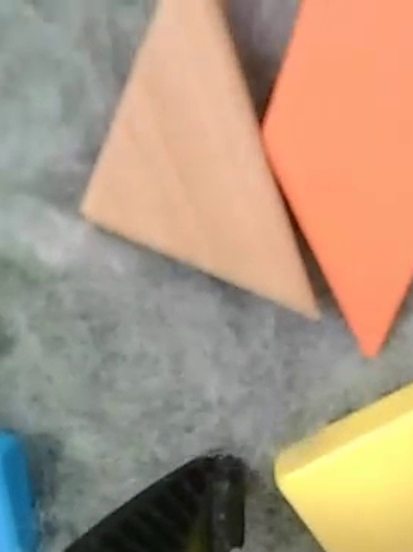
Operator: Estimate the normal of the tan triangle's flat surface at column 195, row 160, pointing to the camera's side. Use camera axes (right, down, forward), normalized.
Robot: x=-0.04, y=0.40, z=-0.91
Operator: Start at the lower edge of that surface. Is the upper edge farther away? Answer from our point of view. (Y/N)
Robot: N
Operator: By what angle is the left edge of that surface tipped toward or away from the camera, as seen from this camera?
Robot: 3° away from the camera
